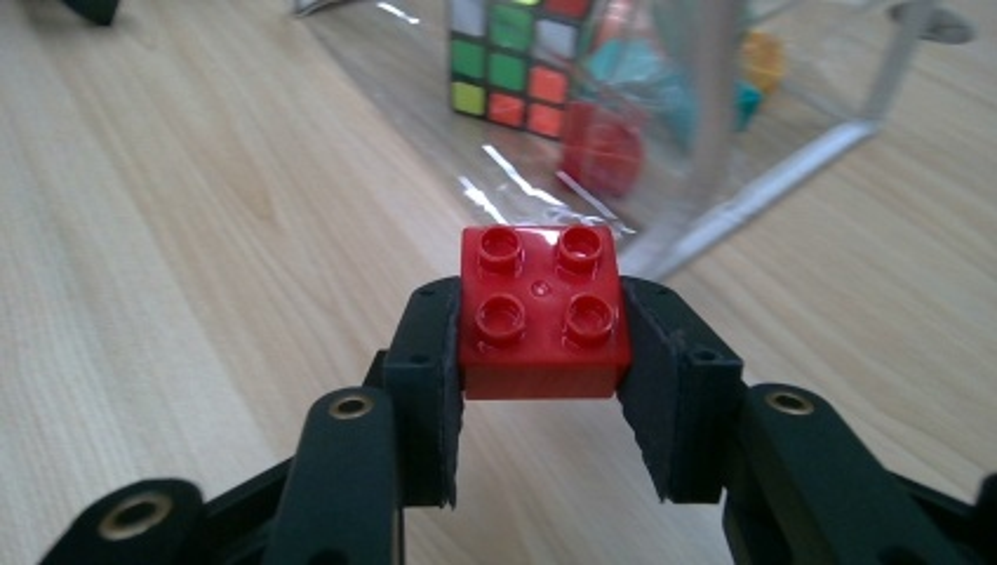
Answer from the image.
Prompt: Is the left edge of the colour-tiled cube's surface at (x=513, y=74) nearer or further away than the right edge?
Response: further away

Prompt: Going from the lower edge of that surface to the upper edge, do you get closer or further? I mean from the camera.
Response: closer

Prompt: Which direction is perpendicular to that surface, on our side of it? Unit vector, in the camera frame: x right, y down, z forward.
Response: [-0.35, 0.75, -0.55]

